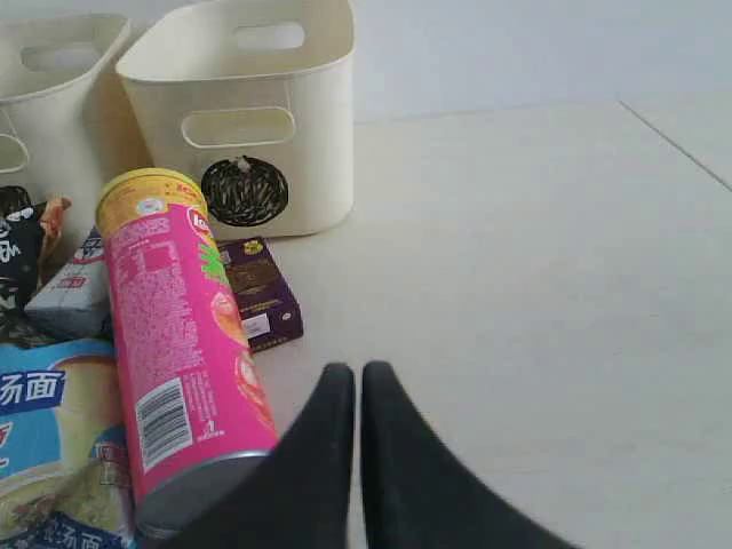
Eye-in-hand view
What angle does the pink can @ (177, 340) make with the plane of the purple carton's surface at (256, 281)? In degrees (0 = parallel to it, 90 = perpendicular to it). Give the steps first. Ends: upper (143, 169); lower (213, 522)
Axis, lower to upper (right, down, forward): (-0.38, -0.66, 0.65)
Other normal: (-0.10, -0.74, -0.66)
Result: 5 degrees
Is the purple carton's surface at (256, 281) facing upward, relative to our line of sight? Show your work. Normal (right, down, forward): (-0.10, -0.74, -0.66)
Result: Yes
